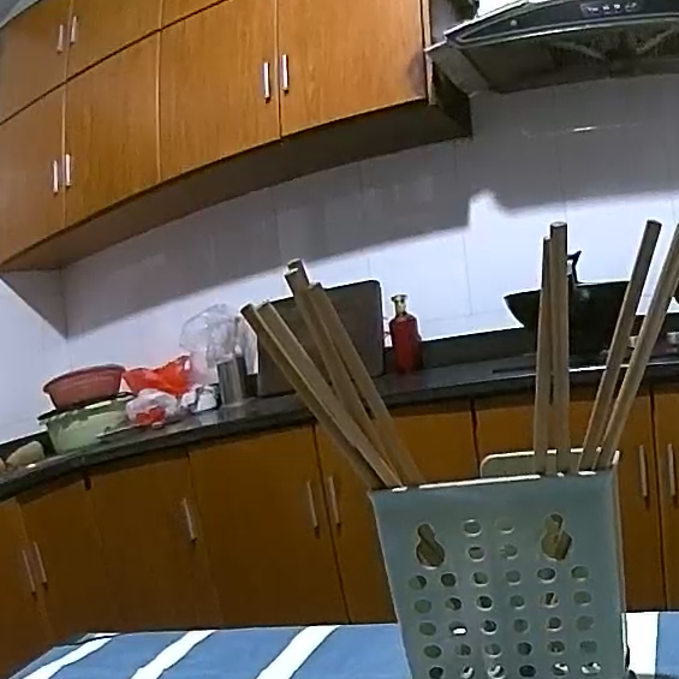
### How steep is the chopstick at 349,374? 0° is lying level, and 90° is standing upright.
65°

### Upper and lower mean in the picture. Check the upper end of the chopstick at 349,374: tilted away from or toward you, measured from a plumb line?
toward

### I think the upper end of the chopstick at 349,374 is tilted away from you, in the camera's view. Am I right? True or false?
false

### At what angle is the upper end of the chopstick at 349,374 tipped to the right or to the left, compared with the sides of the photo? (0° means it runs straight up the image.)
left by 29°

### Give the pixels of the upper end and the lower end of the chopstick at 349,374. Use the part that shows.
289,262 and 412,487

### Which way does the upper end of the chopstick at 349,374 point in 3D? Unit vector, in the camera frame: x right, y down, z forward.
x=-0.47, y=-0.85, z=-0.23

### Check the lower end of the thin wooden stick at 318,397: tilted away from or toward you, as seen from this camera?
away

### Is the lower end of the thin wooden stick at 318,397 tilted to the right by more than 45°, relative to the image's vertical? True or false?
false

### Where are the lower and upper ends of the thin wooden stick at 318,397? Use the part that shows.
388,491 and 251,303

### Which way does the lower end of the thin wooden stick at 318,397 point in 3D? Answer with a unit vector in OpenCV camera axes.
x=0.55, y=0.80, z=0.24

